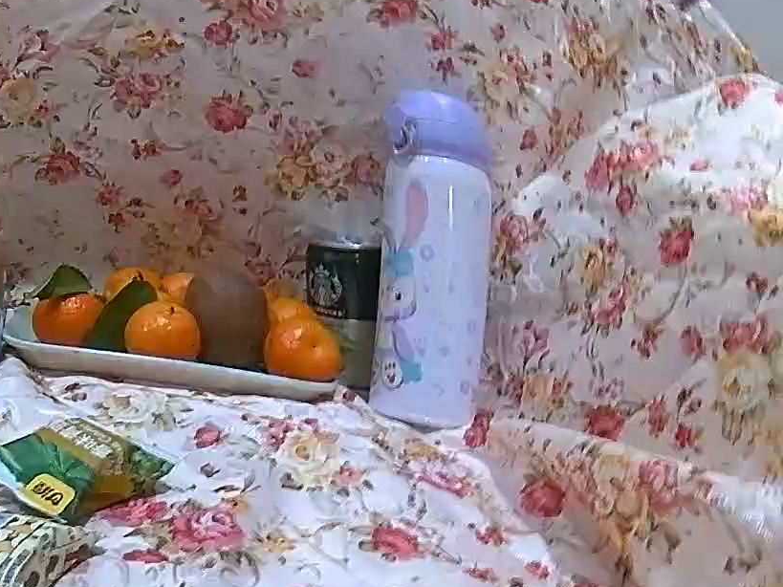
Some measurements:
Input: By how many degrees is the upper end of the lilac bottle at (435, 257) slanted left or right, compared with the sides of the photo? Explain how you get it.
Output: Ends: upper (442, 93); lower (414, 423)
Result: right by 5°
